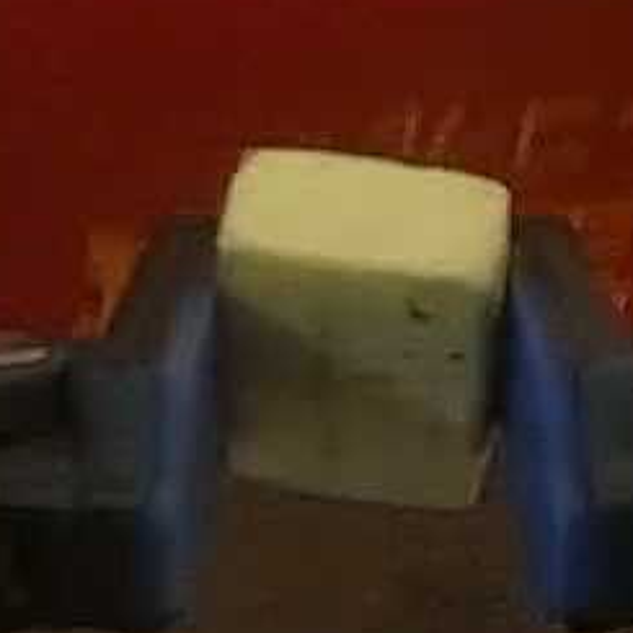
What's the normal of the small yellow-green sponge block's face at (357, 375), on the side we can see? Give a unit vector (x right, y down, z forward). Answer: x=-0.16, y=0.58, z=-0.80
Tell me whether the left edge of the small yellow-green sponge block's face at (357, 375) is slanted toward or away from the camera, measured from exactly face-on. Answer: Away from the camera
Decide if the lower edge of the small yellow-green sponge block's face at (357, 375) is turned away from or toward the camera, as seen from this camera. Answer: Away from the camera
